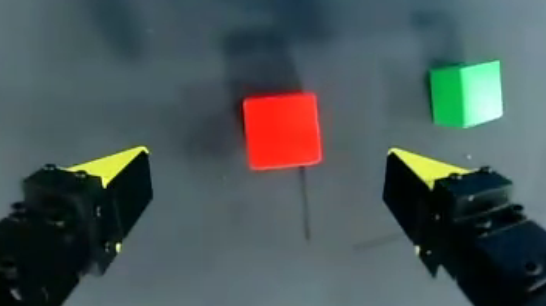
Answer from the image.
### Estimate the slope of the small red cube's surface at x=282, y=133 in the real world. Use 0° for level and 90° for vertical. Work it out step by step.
Normal (right, down, forward): [0.05, 0.22, -0.97]
Up: [0.08, 0.21, -0.97]
Result: 2 degrees

